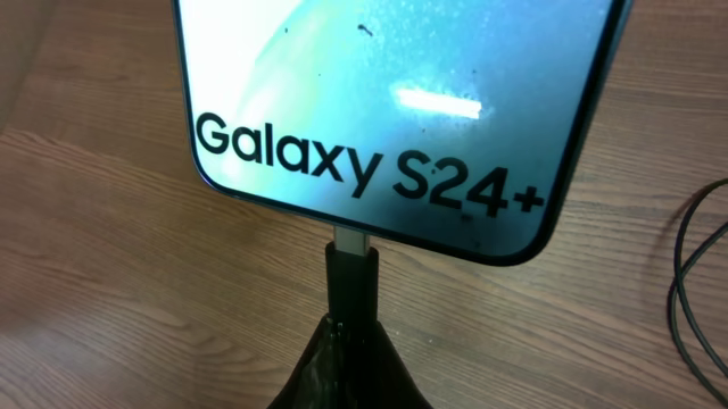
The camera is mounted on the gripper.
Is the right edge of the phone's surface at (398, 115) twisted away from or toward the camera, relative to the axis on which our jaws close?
toward
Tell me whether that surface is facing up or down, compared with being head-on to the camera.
down
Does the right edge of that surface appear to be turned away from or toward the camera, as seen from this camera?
toward
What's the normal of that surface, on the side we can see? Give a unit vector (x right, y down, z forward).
x=-0.34, y=0.39, z=-0.86
